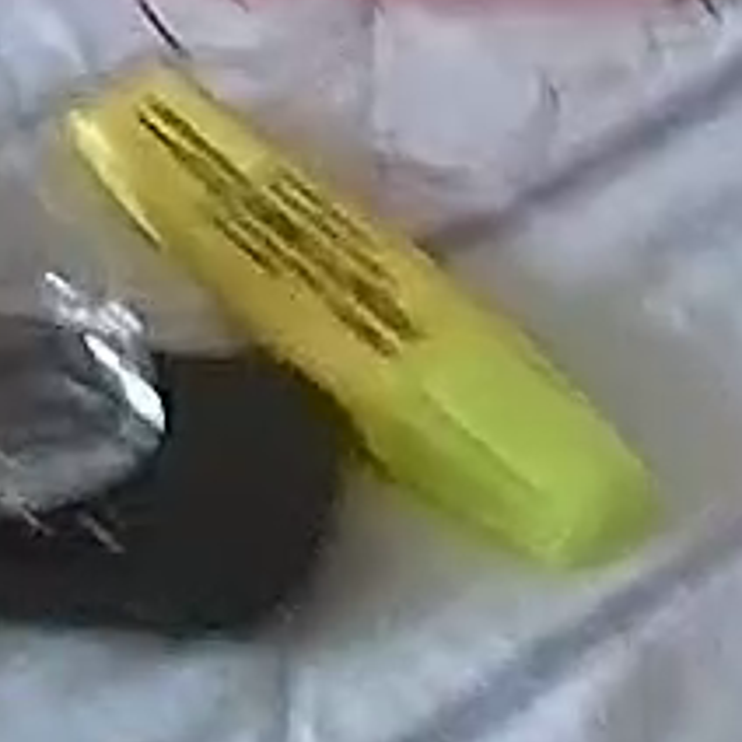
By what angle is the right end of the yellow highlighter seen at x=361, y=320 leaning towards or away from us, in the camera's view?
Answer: 33° towards us
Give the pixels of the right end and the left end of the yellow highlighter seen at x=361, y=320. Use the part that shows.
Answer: x=625, y=551 and x=105, y=79
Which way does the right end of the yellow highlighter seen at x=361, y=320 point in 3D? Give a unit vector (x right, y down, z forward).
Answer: (0.62, 0.59, -0.51)
